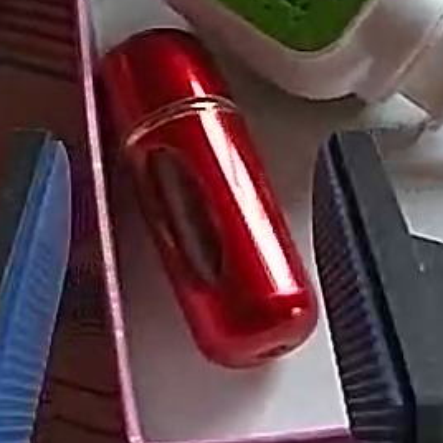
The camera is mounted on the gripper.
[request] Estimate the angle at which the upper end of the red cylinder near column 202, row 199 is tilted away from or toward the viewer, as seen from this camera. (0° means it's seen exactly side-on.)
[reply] away from the viewer by 22°
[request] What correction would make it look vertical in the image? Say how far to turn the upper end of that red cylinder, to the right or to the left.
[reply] turn it to the right by 23°
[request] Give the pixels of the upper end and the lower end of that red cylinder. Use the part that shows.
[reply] column 133, row 36 and column 273, row 360
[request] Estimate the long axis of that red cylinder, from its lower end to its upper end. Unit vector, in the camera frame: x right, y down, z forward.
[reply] x=-0.37, y=-0.86, z=0.33
